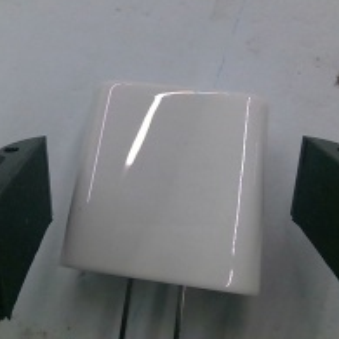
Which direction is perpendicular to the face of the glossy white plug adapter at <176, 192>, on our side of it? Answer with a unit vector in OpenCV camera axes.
x=-0.03, y=-0.22, z=-0.98
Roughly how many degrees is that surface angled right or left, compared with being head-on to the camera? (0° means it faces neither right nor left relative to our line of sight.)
1 degree left
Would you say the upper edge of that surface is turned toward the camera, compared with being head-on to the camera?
no
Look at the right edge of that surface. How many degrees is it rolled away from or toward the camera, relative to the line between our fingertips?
6 degrees toward
